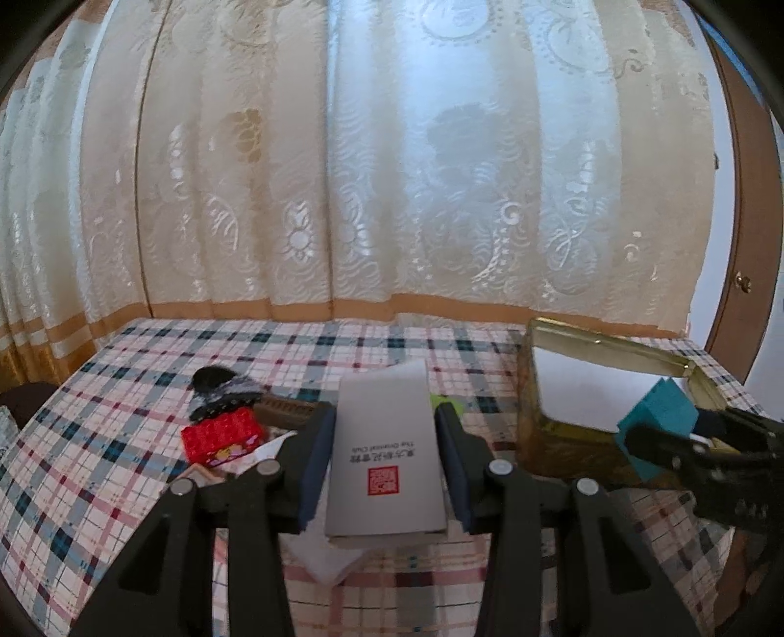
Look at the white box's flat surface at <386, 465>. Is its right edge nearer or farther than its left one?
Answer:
Nearer.
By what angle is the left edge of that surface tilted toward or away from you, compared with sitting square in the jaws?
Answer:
Away from me by 11°.
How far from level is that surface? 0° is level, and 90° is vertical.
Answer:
17°.
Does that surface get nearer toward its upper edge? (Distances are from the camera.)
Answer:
Nope.
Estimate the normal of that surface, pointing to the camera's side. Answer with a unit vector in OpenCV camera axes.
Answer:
[-0.17, -0.80, -0.57]
